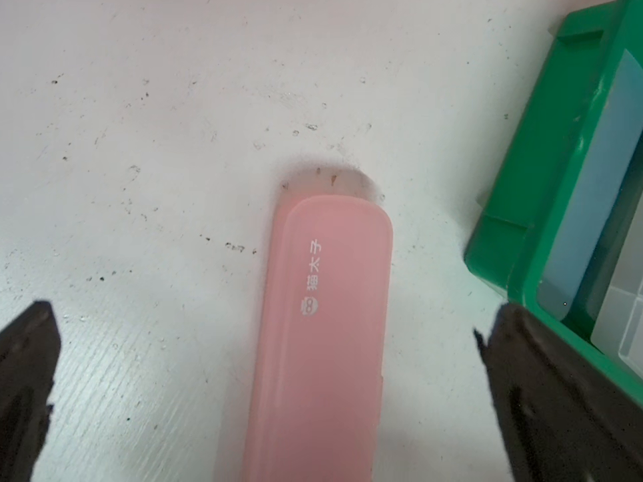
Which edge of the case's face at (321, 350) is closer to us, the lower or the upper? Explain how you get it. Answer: Normal (right, down, forward): x=0.51, y=0.15, z=-0.85
Result: upper
